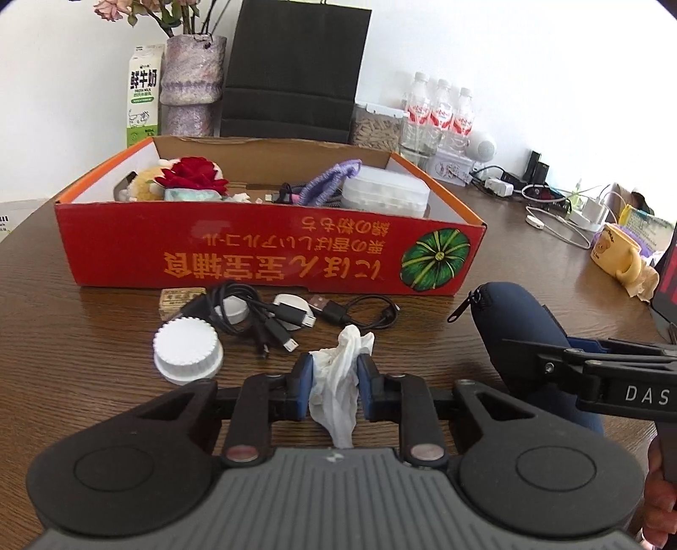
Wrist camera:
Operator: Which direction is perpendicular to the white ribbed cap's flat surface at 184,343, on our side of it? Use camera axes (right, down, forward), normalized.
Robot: [0.19, -0.79, -0.58]
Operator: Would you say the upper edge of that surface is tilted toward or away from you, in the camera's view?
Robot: Away.
